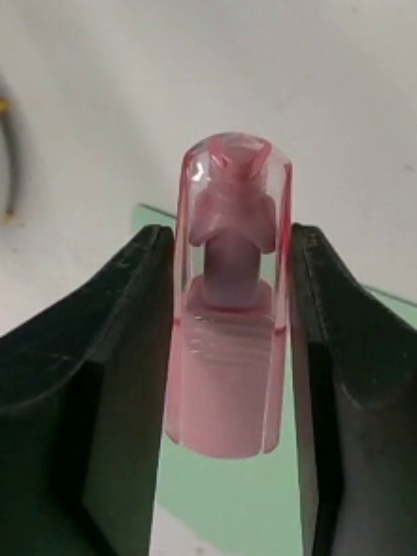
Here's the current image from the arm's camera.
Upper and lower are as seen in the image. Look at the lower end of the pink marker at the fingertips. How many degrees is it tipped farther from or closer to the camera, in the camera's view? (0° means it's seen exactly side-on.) farther by 36 degrees
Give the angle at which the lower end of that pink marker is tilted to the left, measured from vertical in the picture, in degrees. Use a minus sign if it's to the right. 4
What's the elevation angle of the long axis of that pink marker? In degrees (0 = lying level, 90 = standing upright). 5 degrees
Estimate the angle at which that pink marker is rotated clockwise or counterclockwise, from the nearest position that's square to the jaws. CW by 5 degrees
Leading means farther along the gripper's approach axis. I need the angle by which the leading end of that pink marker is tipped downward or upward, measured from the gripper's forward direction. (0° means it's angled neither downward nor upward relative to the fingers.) up by 64 degrees
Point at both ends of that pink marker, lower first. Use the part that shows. (221, 457) and (242, 134)
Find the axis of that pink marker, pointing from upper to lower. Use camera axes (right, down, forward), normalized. [-0.04, 0.83, 0.55]
